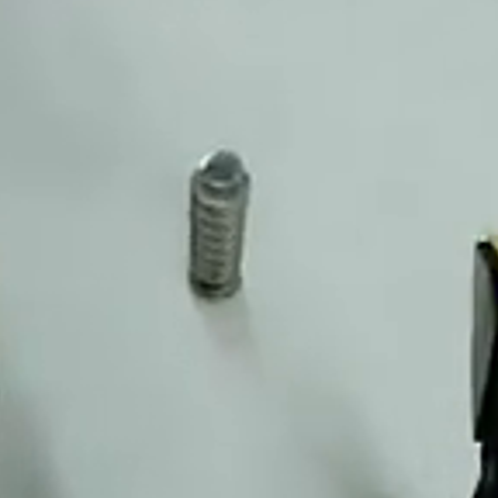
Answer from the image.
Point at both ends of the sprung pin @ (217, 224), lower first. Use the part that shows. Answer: (213, 299) and (222, 149)
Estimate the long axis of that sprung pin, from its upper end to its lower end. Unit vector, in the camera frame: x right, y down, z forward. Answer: x=-0.06, y=0.58, z=0.81
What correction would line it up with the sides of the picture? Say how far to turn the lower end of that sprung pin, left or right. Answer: turn it 4 degrees right
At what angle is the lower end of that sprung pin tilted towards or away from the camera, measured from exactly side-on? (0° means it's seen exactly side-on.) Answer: 53 degrees away from the camera
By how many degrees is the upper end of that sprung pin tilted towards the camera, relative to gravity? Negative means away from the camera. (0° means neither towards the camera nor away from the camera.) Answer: -1
